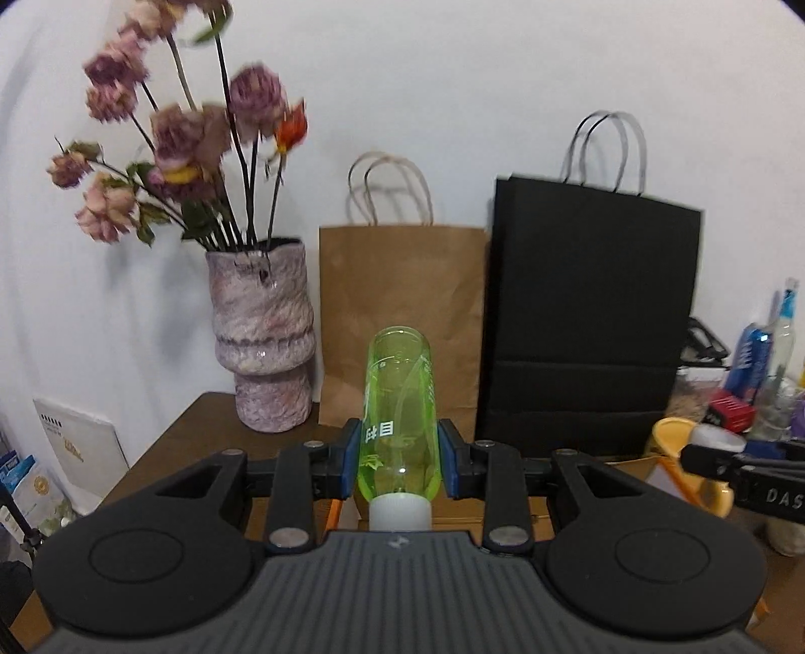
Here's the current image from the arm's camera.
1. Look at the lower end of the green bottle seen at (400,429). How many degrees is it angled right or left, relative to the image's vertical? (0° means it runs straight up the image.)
0 deg
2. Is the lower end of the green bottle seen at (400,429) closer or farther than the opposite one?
closer
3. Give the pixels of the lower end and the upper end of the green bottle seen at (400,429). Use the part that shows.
(400,531) and (400,326)
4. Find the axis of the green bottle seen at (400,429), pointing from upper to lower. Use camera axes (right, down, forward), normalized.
[0.00, 0.63, -0.78]
